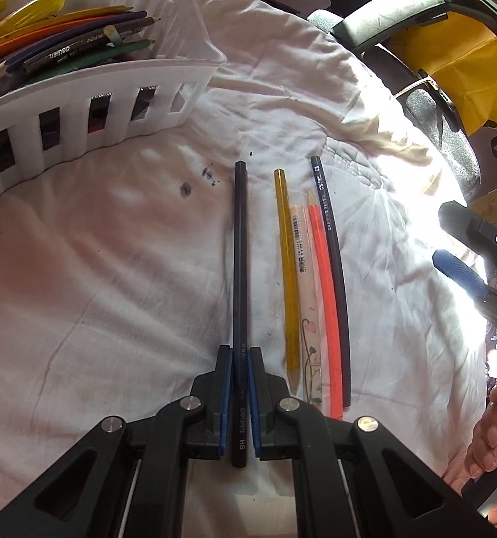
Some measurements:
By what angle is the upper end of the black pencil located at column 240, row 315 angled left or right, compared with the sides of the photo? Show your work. Ends: upper column 240, row 161; lower column 239, row 467
Result: 0 degrees
